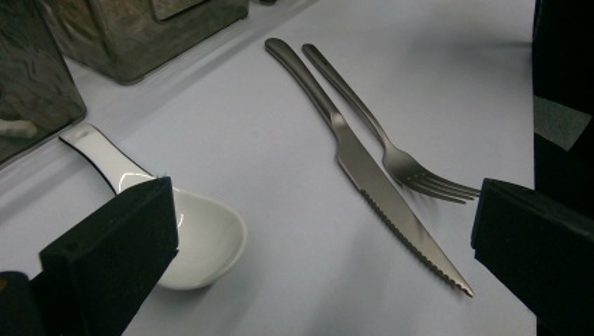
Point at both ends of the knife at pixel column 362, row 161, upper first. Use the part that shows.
column 273, row 34 and column 459, row 303
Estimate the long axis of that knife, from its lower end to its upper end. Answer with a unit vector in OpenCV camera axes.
x=-0.39, y=-0.74, z=0.54
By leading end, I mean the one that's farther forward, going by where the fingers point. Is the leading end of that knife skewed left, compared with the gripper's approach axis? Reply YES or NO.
YES
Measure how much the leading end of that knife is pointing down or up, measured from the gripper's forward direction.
36° up.
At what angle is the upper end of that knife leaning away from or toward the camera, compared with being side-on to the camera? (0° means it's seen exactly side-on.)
36° away from the camera.
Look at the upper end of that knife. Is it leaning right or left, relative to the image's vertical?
Left.
